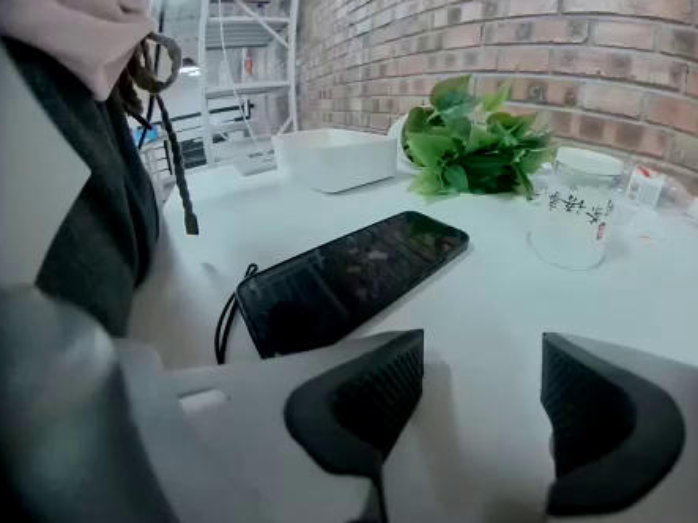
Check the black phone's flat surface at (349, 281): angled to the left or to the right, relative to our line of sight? Left.
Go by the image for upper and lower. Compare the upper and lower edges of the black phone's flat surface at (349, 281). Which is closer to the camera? Lower.
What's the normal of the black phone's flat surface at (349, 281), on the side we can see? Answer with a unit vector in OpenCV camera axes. [-0.21, -0.76, -0.62]
